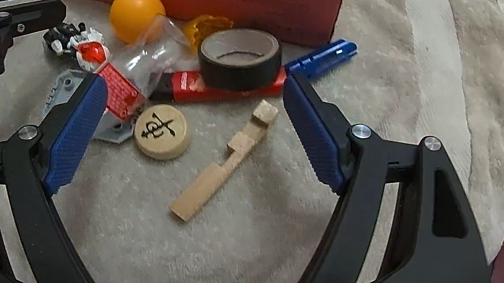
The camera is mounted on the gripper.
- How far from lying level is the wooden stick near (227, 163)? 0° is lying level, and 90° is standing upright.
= 5 deg
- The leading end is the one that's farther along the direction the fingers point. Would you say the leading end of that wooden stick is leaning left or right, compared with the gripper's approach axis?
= Right
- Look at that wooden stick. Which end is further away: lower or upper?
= The upper end
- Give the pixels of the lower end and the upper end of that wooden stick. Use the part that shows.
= (175, 217) and (273, 106)
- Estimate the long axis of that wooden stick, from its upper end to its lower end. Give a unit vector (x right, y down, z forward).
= x=-0.57, y=0.75, z=-0.35
